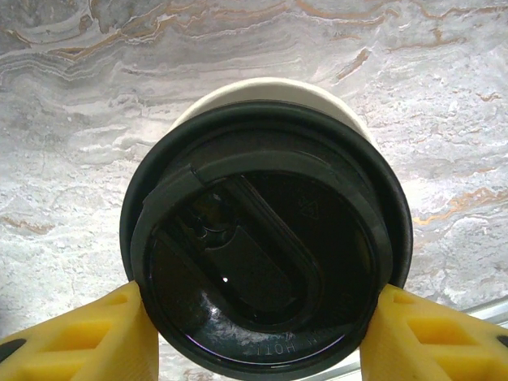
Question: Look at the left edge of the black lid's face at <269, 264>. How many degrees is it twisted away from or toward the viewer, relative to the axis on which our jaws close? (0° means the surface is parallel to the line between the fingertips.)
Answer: 1° away

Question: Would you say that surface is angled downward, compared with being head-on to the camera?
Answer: Yes

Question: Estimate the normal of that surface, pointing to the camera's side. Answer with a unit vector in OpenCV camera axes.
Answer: [-0.03, 0.31, -0.95]

